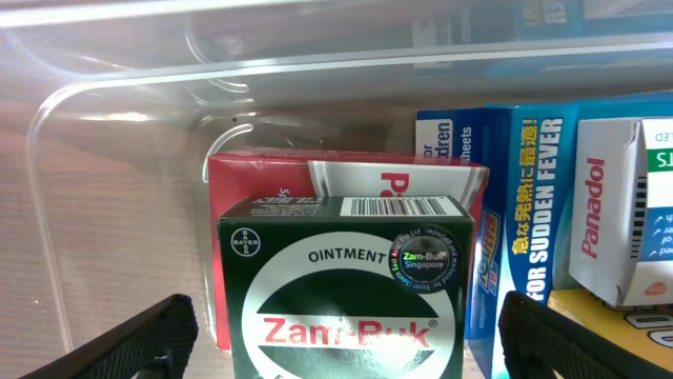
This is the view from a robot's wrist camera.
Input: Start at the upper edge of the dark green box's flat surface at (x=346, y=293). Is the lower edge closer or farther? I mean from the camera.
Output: Farther
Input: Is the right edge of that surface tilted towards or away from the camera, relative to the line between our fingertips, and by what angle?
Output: 4° towards
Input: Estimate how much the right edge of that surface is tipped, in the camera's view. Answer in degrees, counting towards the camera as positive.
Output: 3
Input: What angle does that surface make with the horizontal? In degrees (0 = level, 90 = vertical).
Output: 1°
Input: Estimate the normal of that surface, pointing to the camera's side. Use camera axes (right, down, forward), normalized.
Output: (-0.07, 0.17, -0.98)
